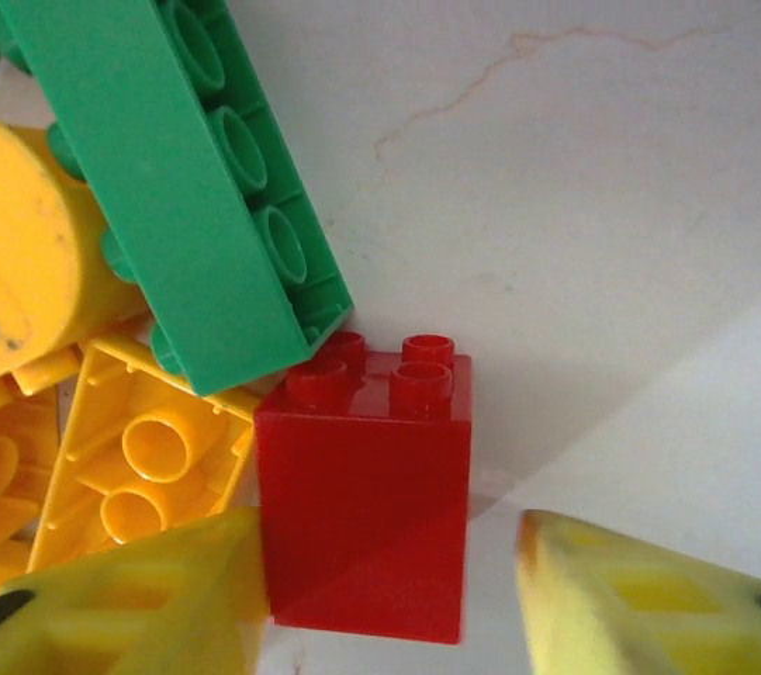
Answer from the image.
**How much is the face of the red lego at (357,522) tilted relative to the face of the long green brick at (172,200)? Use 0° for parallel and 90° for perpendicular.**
3°

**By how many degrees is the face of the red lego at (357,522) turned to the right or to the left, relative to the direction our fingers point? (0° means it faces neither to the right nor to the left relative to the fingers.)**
3° to the left

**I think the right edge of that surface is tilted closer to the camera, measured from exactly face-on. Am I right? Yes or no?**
yes

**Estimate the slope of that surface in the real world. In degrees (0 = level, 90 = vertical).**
4°

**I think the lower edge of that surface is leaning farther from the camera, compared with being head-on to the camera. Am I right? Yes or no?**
yes

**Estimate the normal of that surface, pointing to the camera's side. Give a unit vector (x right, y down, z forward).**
[-0.08, 0.27, -0.96]

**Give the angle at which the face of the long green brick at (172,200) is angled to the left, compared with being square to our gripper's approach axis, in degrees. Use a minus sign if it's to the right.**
6

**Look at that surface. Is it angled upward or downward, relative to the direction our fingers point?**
upward

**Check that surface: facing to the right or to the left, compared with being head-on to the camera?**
to the left

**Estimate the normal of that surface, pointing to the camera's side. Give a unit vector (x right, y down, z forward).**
[-0.13, 0.26, -0.96]

